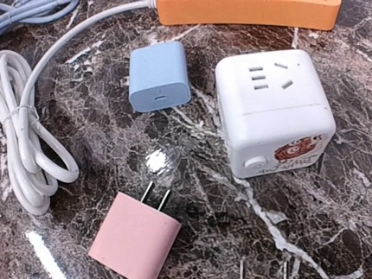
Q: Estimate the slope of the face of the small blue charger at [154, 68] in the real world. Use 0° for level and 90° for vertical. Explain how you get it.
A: Normal (right, down, forward): (-0.15, -0.46, -0.87)
Up: (-0.16, -0.45, -0.88)
Result: 1 degree
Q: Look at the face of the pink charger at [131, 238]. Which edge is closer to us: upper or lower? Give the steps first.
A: Normal (right, down, forward): (-0.16, -0.46, -0.87)
Result: lower
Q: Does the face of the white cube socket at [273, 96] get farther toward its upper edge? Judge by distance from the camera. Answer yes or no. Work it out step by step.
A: Normal (right, down, forward): (-0.17, -0.43, -0.89)
Result: yes
